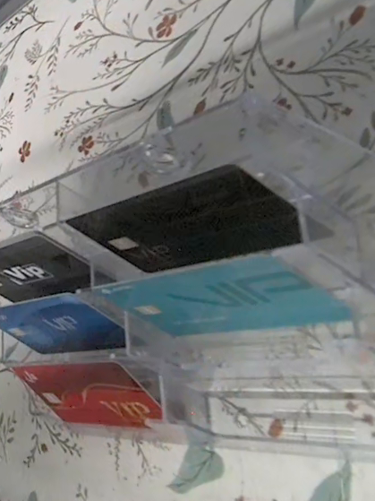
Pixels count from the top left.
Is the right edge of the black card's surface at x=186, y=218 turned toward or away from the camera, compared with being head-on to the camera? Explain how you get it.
Normal (right, down, forward): x=-0.15, y=0.88, z=-0.46
Result: Toward

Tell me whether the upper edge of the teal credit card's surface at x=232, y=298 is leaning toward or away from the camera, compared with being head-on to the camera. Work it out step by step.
Normal (right, down, forward): x=-0.11, y=0.89, z=-0.44
Result: Toward

